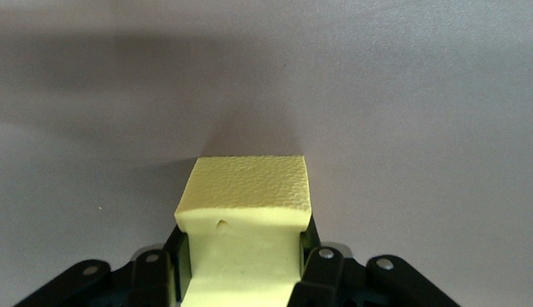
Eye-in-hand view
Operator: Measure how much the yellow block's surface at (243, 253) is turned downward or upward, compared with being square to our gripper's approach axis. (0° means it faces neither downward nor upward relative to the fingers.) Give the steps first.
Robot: Normal (right, down, forward): x=-0.02, y=0.35, z=-0.93
Fingers: x=0.00, y=-0.25, z=0.97
Result: 6 deg down
